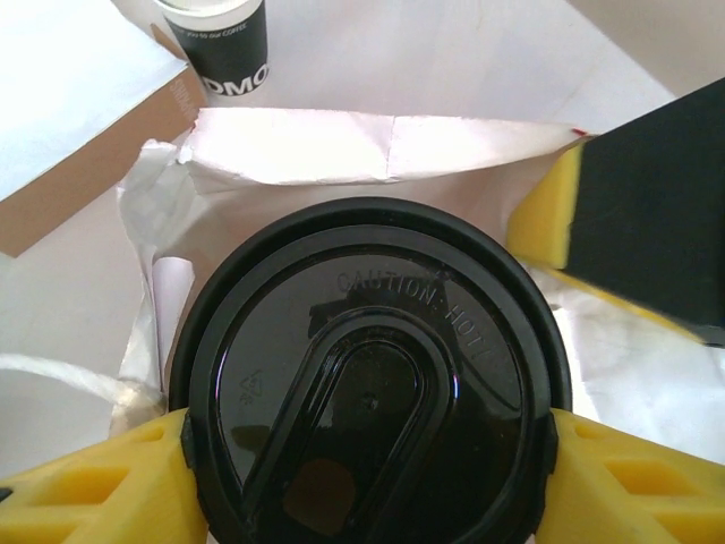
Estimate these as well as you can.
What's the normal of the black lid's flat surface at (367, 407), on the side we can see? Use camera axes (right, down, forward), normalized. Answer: x=-0.01, y=-0.19, z=-0.98
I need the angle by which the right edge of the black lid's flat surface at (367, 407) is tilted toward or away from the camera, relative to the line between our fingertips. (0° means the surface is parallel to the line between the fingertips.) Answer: 0°
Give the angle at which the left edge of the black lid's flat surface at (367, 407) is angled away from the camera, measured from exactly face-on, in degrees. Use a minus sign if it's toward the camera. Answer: 0
